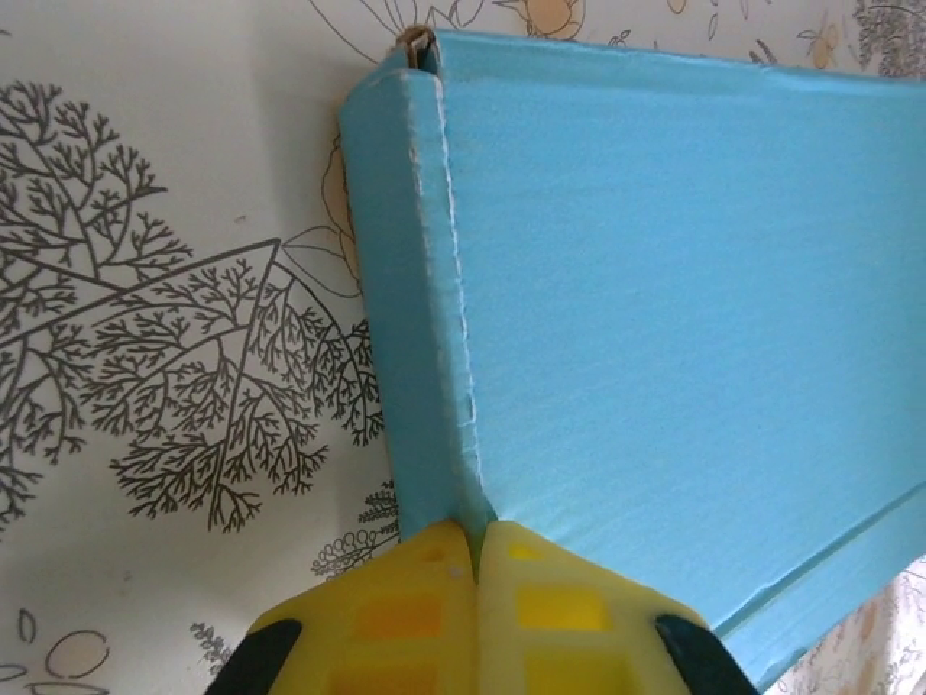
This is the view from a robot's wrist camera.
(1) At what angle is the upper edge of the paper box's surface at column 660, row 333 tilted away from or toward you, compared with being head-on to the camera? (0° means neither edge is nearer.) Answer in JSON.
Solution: {"direction": "toward", "degrees": 6}
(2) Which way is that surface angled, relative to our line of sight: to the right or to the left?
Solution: right
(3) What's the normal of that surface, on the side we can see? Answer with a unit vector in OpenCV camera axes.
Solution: [0.53, 0.08, -0.85]
